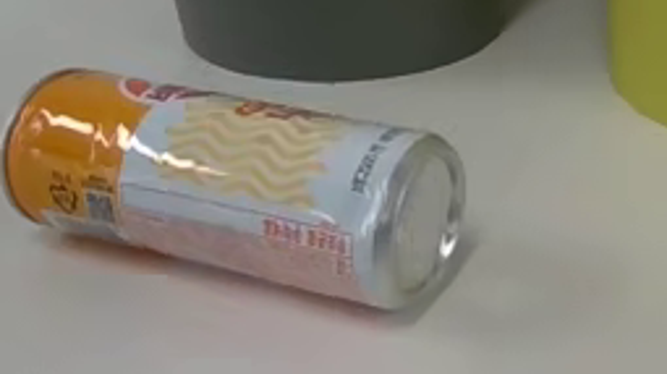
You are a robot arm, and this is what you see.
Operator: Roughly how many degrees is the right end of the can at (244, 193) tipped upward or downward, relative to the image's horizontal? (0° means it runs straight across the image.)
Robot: 14 degrees down
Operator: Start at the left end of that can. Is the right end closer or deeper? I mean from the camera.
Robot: Closer
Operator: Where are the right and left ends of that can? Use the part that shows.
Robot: (455, 246) and (7, 133)
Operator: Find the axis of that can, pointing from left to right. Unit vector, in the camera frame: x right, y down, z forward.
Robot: (0.86, 0.22, -0.47)
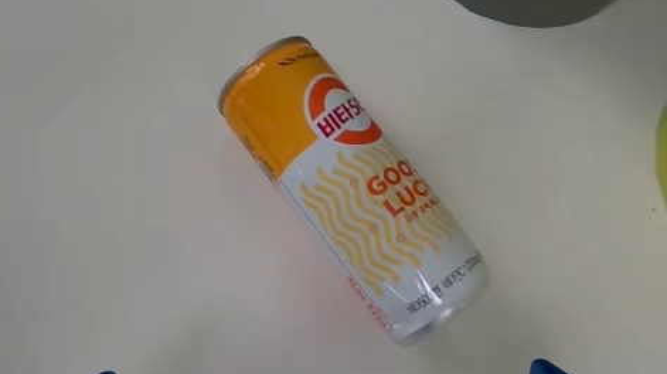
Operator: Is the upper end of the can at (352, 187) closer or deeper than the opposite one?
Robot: Deeper
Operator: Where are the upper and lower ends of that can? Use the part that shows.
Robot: (255, 56) and (449, 318)
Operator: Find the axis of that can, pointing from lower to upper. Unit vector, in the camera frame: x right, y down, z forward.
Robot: (-0.58, -0.79, 0.17)
